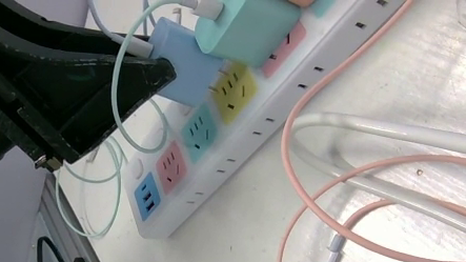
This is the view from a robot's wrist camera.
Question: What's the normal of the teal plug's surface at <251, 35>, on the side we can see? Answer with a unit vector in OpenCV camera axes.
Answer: [0.33, 0.74, -0.59]

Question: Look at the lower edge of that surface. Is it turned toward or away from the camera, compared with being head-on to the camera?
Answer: Away

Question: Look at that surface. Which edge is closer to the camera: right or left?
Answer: The left edge

